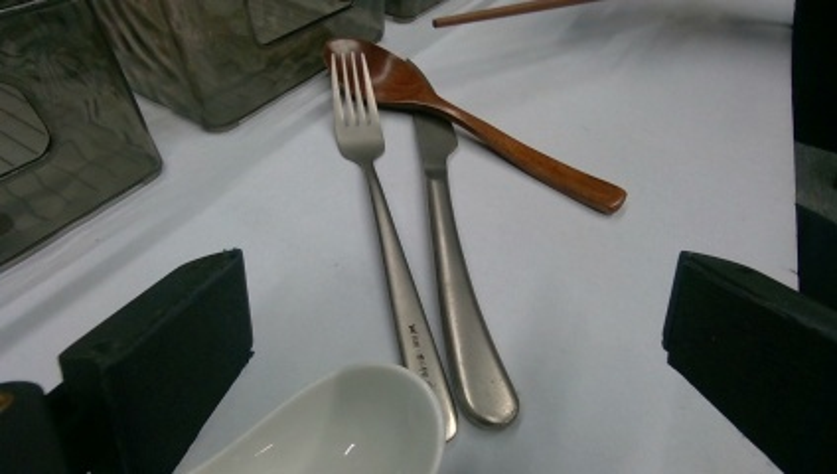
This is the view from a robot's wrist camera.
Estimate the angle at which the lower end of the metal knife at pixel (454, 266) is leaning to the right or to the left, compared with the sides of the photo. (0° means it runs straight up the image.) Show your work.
Ends: lower (484, 430); upper (425, 111)
Result: right by 11°
